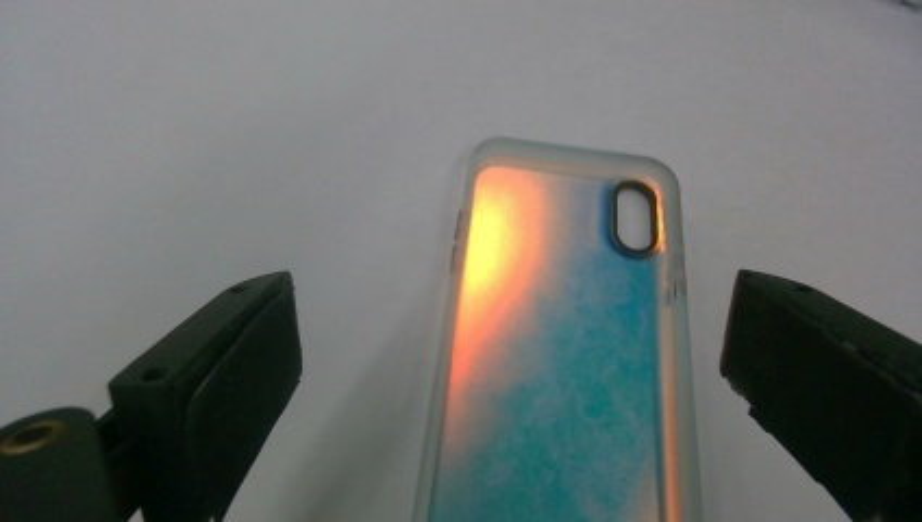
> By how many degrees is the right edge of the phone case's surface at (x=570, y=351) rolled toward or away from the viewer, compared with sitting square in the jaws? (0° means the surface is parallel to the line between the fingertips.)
4° away from the viewer
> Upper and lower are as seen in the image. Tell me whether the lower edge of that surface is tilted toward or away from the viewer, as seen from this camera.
Toward the viewer
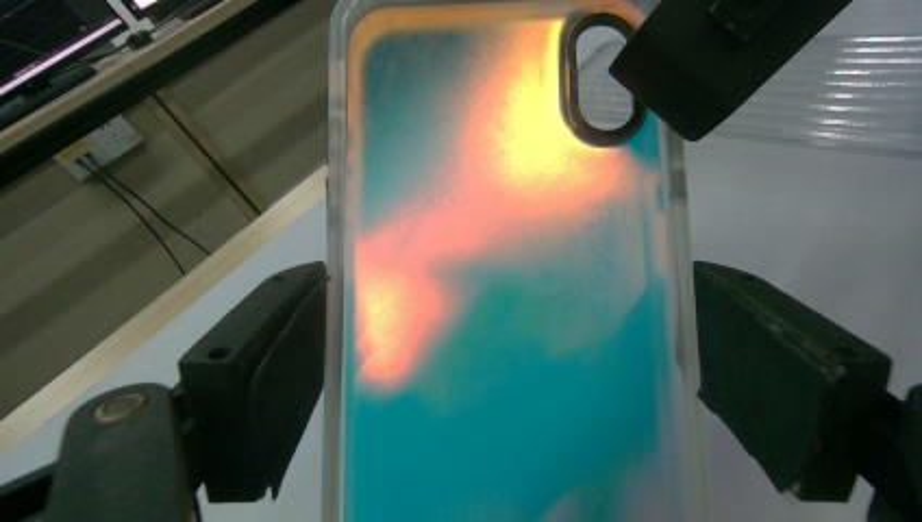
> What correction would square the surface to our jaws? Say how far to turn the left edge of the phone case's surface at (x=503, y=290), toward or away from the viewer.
Turn it 1° away from the viewer
